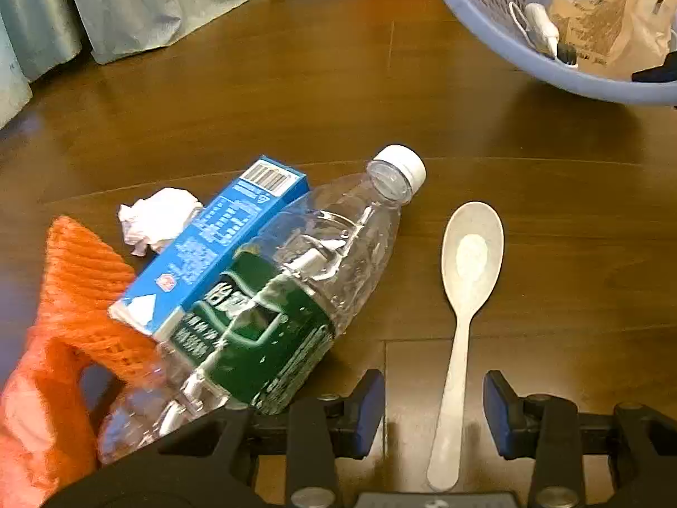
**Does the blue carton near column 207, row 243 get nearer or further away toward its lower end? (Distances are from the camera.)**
Nearer

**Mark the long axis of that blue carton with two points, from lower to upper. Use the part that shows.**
column 131, row 334 and column 292, row 159

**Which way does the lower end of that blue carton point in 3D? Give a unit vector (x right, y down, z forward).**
x=-0.60, y=0.71, z=-0.37

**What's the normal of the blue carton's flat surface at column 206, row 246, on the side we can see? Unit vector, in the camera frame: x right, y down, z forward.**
x=-0.18, y=-0.57, z=-0.80

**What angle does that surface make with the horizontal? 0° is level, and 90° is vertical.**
1 degree

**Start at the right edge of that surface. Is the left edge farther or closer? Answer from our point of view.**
Farther

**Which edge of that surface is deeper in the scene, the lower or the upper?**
Upper

